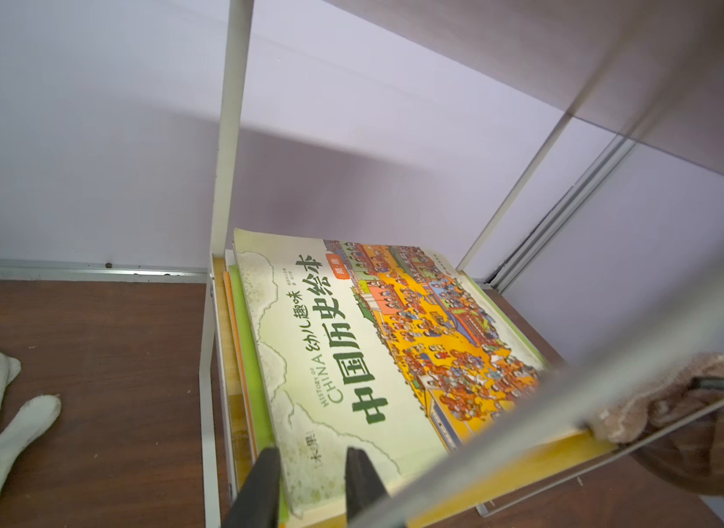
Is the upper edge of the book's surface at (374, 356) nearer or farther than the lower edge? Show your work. Normal (right, down, forward): [0.37, -0.76, -0.53]
Result: Farther.
